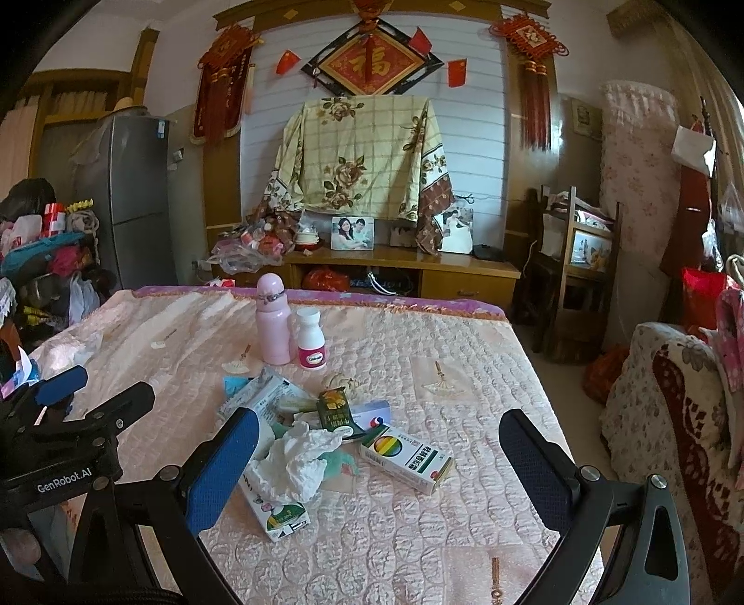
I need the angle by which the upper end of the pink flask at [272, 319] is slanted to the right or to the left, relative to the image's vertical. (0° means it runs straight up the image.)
6 deg to the left
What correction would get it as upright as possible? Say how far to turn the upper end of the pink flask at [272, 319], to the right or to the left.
turn it 2 deg to the left
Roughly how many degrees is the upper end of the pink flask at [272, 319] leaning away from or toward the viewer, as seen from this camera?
20 deg toward the viewer
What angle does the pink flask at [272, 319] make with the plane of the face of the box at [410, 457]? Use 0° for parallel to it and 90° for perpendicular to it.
86 deg
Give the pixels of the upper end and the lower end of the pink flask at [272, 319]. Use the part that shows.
[269, 273] and [278, 365]
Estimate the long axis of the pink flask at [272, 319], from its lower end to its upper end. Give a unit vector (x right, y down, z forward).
[0.02, -0.96, -0.29]
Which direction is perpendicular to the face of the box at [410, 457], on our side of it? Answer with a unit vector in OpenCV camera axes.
[0.02, -0.93, -0.36]
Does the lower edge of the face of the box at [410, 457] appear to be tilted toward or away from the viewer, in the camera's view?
toward the viewer
